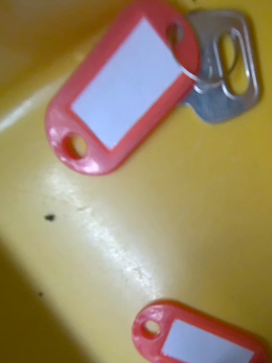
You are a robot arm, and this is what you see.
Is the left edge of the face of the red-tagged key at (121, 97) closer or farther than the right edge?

farther

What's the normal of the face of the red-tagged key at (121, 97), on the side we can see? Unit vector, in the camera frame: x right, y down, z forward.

[-0.29, 0.14, -0.95]

